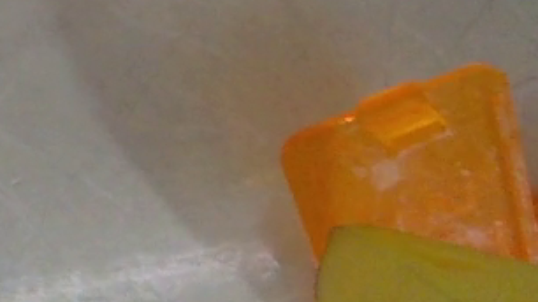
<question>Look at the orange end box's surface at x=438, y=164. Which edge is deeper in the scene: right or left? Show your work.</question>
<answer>Normal (right, down, forward): (0.34, 0.34, -0.87)
Result: Right</answer>
